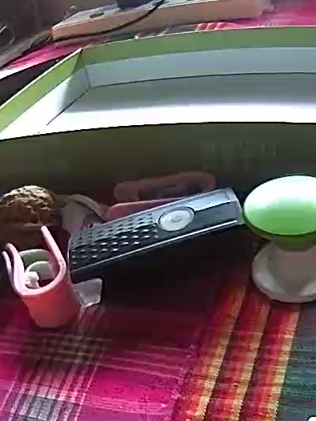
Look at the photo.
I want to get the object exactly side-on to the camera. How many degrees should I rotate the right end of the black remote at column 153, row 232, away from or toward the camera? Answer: turn it away from the camera by 1 deg
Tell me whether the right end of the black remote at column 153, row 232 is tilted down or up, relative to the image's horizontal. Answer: up
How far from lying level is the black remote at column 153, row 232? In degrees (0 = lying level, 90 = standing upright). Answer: 0 deg
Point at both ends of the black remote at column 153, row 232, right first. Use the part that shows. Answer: column 240, row 205 and column 67, row 263
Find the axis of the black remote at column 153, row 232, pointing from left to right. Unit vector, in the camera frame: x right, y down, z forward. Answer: (0.96, -0.29, 0.00)
